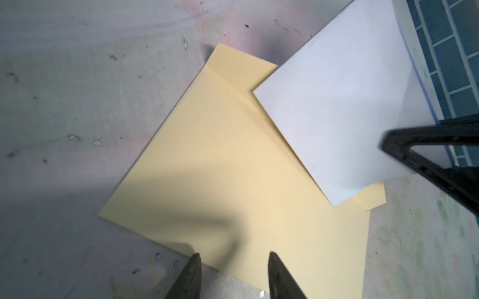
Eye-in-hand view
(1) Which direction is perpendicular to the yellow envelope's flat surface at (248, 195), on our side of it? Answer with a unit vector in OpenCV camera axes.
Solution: x=0.48, y=-0.24, z=-0.84
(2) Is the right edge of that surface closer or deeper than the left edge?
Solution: deeper
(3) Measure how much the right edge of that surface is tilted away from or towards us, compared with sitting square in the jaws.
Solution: 26° away from us
